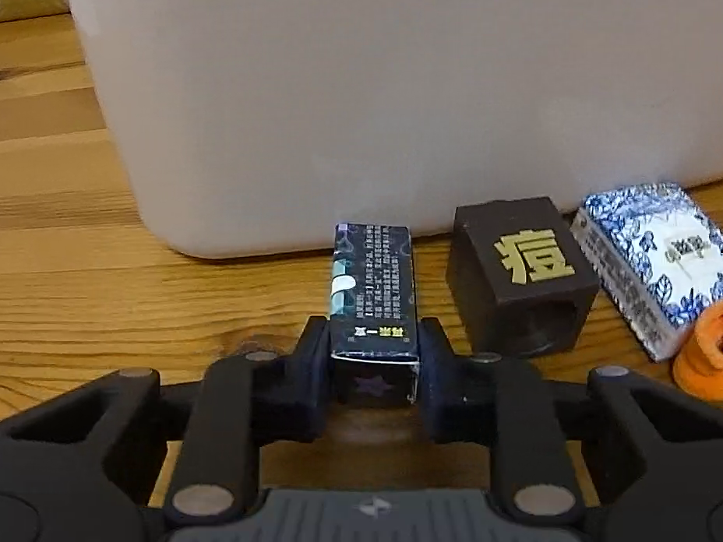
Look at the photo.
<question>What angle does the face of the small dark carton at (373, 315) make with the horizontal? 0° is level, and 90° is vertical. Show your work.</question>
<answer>Normal (right, down, forward): x=0.02, y=-0.77, z=-0.63
Up: x=0.01, y=-0.69, z=-0.73
Result: 7 degrees</answer>
